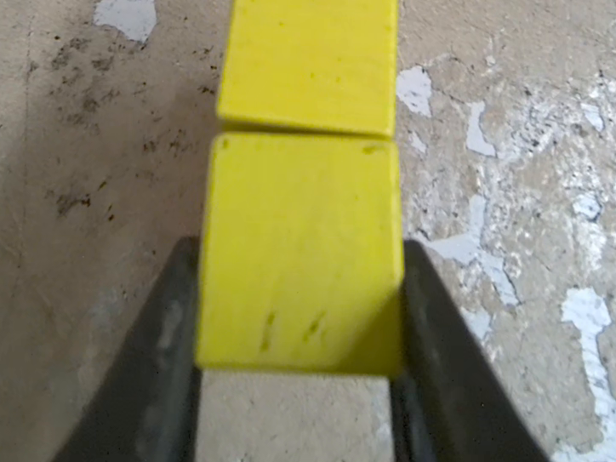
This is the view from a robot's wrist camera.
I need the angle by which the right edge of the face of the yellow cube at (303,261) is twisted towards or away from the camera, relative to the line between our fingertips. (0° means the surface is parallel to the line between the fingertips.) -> away by 3 degrees
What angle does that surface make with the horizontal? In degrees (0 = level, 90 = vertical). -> 1 degree
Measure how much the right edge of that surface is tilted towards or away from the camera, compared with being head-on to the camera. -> away by 4 degrees
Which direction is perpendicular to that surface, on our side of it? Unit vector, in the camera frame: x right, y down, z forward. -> (0.07, -0.03, -1.00)
